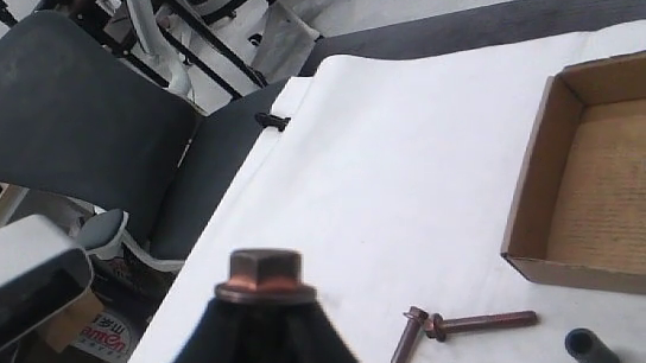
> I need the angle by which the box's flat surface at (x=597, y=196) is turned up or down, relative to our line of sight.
Up by 33 deg.
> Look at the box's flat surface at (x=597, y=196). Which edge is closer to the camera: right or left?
Right.
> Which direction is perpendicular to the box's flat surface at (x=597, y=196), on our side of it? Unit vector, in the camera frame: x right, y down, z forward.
[-0.61, -0.53, -0.59]
